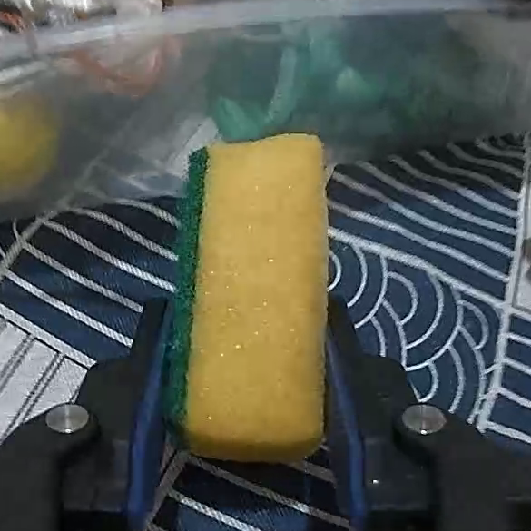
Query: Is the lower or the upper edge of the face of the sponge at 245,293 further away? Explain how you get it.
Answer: Normal (right, down, forward): x=-0.02, y=-0.39, z=-0.92
Result: the upper edge
